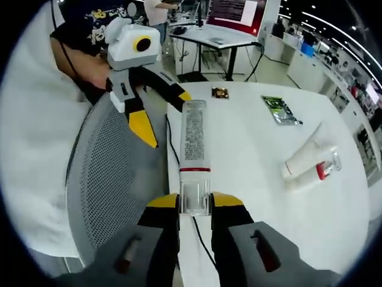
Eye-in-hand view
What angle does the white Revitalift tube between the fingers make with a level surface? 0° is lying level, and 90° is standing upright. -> 8°
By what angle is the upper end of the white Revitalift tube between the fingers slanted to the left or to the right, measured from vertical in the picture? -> 1° left
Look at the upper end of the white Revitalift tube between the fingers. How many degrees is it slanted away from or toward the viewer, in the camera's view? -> 21° away
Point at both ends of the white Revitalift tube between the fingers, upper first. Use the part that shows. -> (193, 100) and (195, 215)
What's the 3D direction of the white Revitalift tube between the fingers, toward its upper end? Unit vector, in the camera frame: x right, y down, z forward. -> x=0.00, y=-0.92, z=0.40
